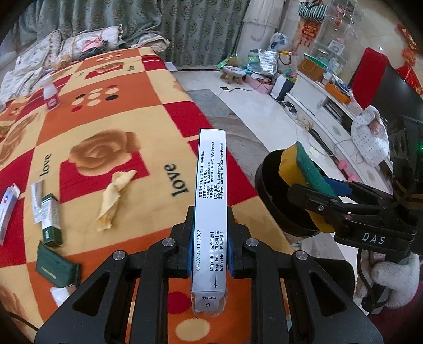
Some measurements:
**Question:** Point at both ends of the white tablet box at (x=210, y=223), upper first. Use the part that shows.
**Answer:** (x=213, y=129) and (x=207, y=315)

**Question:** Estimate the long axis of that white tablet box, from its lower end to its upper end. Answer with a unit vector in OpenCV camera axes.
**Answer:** (0.03, -0.92, 0.40)

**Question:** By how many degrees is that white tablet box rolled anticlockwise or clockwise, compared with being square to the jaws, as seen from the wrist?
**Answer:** 2 degrees clockwise

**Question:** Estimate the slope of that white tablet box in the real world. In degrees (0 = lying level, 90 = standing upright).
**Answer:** 13 degrees

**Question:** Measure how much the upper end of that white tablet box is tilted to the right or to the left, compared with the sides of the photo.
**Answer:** 2 degrees right

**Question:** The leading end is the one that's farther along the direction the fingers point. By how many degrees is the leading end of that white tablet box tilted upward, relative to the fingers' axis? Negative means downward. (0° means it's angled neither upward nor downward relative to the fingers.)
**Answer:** 52

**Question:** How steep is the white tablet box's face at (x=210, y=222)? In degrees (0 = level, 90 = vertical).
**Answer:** 14 degrees

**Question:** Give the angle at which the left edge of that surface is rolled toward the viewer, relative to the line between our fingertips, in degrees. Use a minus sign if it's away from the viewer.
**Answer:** 6

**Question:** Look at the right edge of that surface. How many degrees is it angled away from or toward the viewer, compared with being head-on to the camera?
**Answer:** 7 degrees away

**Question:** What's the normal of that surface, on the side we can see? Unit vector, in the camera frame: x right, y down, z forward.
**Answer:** (0.13, -0.39, -0.91)

